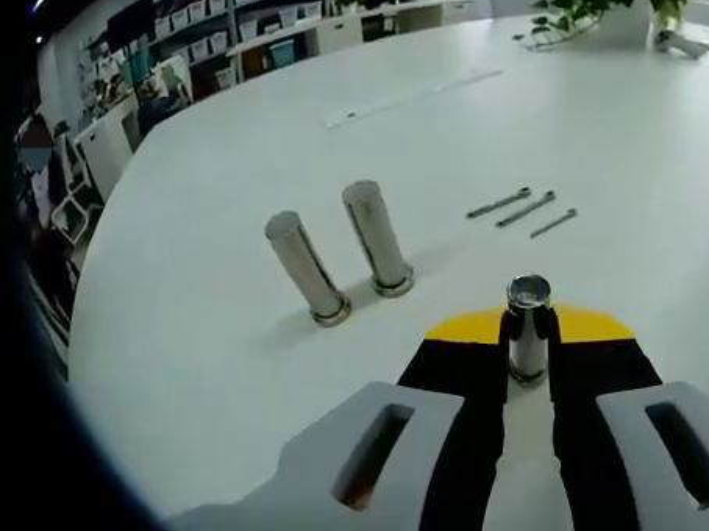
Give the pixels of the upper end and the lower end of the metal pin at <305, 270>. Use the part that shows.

<275, 214> and <341, 322>

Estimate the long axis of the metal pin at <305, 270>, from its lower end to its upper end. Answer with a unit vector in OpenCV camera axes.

[-0.33, -0.67, -0.66]

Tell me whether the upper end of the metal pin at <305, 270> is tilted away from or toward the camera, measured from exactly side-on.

Toward the camera.

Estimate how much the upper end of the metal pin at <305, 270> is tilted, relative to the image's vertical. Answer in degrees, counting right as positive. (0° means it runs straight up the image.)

-31

